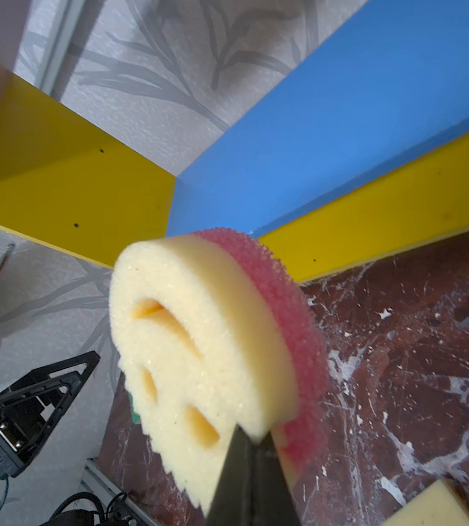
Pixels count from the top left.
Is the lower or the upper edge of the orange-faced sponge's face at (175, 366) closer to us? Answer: The upper edge.
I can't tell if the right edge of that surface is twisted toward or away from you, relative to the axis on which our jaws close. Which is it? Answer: Toward me.
